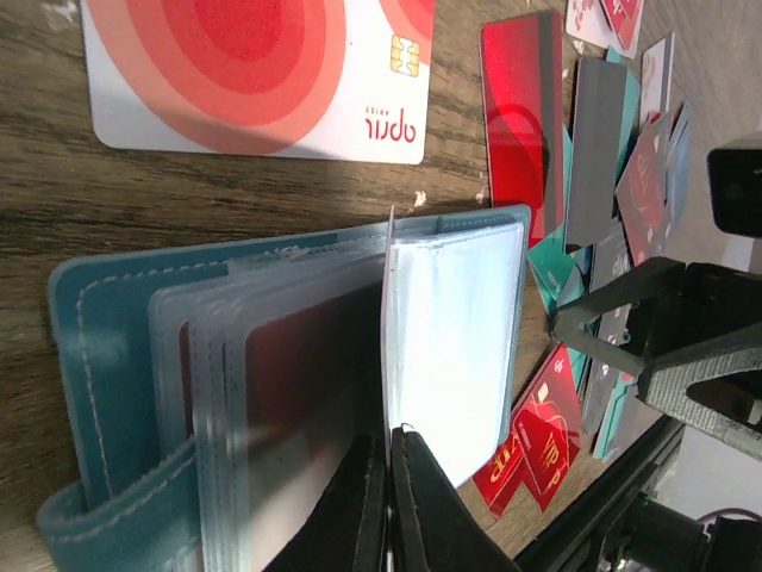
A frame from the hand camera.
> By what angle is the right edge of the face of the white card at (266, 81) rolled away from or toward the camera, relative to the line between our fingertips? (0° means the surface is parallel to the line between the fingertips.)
47 deg away
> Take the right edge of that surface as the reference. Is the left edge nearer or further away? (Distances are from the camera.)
nearer
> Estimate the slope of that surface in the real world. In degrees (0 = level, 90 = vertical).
0 deg
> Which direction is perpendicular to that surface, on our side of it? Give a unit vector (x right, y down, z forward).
(0.72, 0.21, -0.66)
